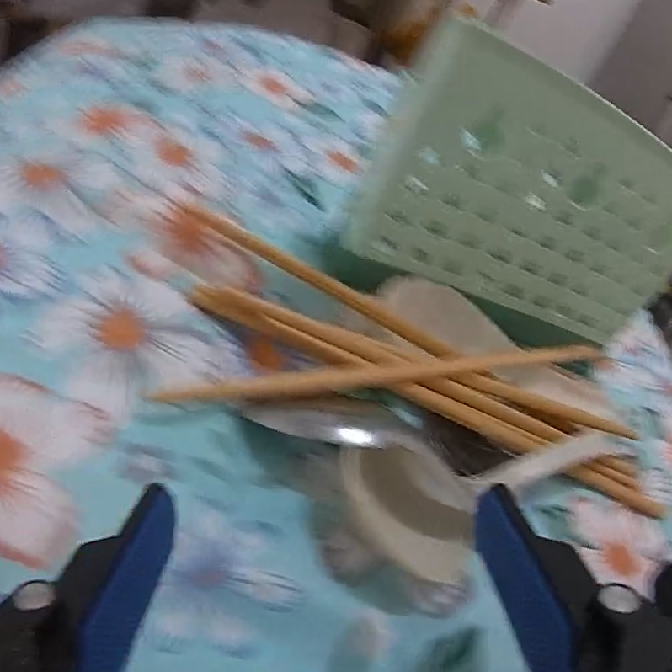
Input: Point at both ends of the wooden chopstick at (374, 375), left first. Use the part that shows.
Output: (148, 400) and (599, 348)
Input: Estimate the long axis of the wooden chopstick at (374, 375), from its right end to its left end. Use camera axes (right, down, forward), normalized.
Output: [-0.87, 0.06, -0.49]
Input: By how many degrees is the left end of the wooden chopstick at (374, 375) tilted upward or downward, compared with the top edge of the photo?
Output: Down by 7 degrees
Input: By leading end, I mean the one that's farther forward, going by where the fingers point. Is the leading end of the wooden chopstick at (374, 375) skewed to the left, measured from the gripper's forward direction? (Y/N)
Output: N
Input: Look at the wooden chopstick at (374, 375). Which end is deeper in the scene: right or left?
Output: Right
